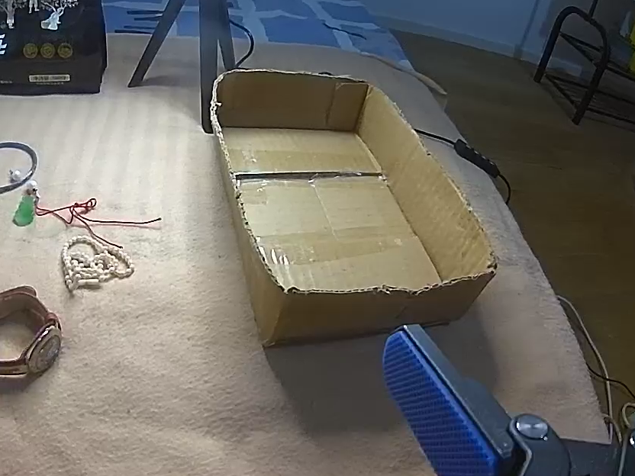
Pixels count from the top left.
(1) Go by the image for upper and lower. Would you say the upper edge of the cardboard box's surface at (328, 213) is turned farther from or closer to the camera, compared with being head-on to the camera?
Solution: Farther
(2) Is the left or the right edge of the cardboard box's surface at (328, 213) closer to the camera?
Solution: Left
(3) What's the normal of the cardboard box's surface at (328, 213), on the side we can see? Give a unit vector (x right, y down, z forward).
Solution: x=0.26, y=-0.69, z=-0.68
